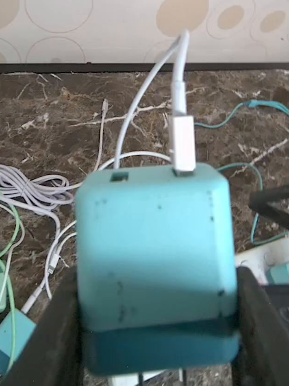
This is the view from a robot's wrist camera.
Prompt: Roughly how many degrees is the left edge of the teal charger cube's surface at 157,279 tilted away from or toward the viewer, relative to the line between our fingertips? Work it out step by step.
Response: Normal (right, down, forward): [0.02, 0.17, -0.98]
Line between the fingertips: [1.00, 0.00, -0.03]
Result: 3° toward the viewer.

